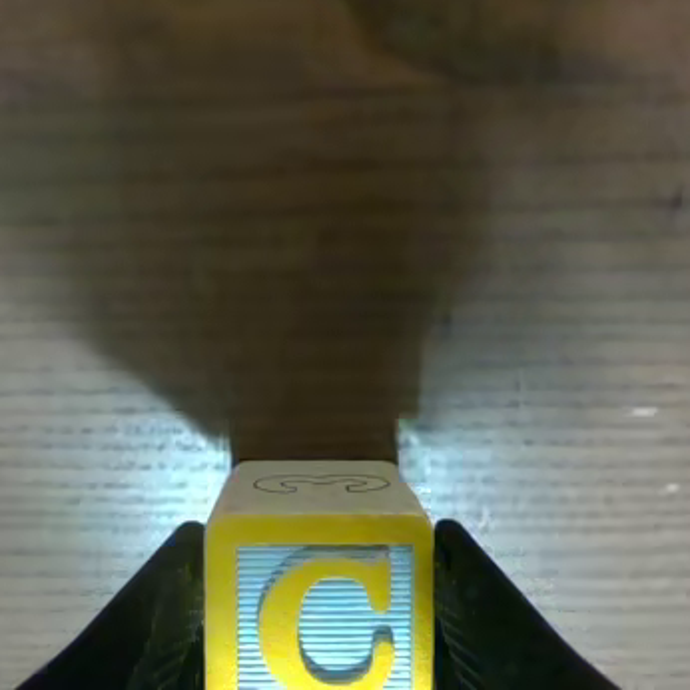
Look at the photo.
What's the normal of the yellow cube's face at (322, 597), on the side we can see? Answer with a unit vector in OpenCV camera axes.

(0.08, 0.07, -0.99)

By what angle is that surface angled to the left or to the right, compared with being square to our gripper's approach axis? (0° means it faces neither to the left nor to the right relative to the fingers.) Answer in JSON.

{"direction": "right", "degrees": 1}

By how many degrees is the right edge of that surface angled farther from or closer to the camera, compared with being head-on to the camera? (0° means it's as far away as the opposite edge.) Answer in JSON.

{"direction": "farther", "degrees": 2}

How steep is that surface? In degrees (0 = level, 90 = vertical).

20°

